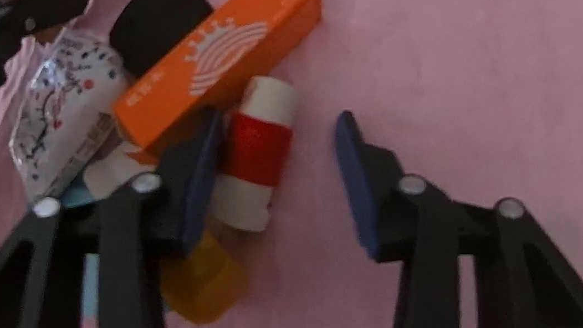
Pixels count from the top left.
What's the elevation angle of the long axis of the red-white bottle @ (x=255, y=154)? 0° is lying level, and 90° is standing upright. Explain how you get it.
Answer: Ends: upper (x=275, y=77); lower (x=235, y=229)
Axis, lower to upper (right, down, forward): x=0.23, y=-0.97, z=0.03
Up: x=-0.11, y=-0.14, z=-0.98
Result: 5 degrees
